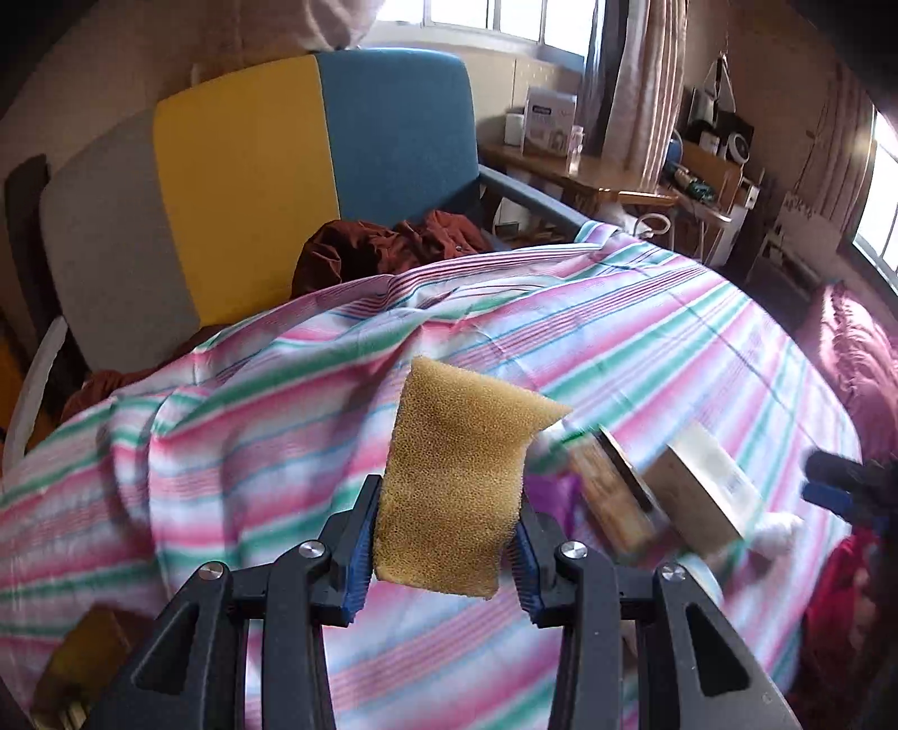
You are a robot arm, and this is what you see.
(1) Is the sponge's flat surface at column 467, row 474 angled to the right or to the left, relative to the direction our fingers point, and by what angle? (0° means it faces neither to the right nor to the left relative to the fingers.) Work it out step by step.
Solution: Normal (right, down, forward): [0.15, -0.43, -0.89]
Fingers: [-0.03, -0.19, 0.98]
Result: 8° right.
